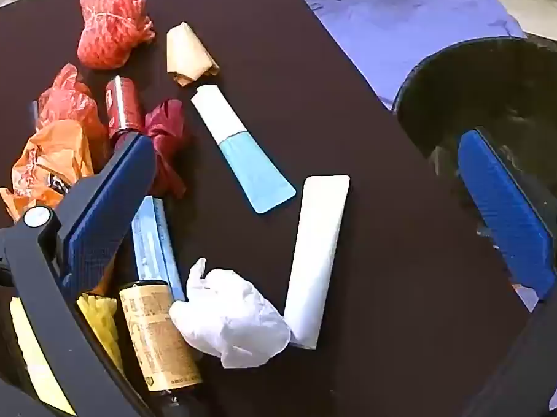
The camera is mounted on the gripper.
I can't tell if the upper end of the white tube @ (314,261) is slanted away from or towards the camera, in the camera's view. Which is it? Away.
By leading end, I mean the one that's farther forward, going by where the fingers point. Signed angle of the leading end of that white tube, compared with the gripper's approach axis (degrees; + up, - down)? 16
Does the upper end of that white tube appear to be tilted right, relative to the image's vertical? Yes.
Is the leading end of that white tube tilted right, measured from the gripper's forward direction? Yes.
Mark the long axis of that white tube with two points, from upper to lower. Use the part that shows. (329,173) and (296,347)
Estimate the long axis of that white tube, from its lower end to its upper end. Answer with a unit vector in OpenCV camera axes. (0.22, -0.83, 0.51)
